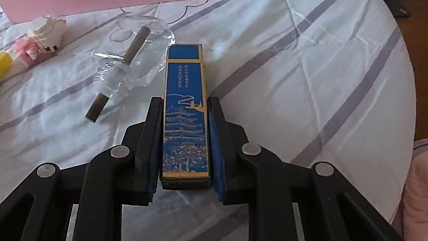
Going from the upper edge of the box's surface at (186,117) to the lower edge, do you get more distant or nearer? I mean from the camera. Nearer
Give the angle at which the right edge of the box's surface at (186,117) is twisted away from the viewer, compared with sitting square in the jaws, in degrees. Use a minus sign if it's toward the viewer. 0
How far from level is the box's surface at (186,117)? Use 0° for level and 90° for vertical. 13°
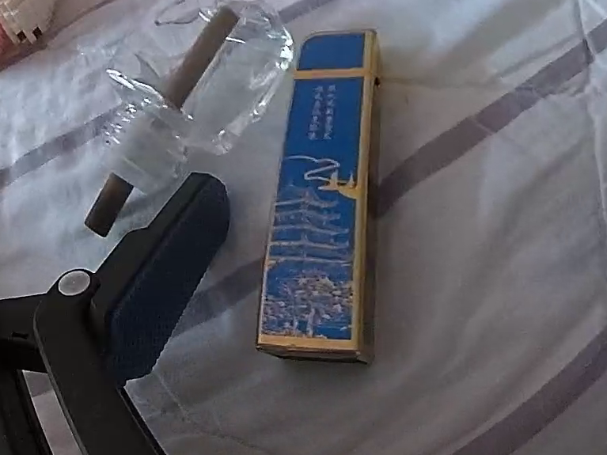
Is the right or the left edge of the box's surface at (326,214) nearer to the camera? The right edge
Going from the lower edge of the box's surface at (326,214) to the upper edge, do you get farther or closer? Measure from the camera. Farther
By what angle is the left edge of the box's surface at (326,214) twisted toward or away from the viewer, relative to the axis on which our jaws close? Away from the viewer by 2°
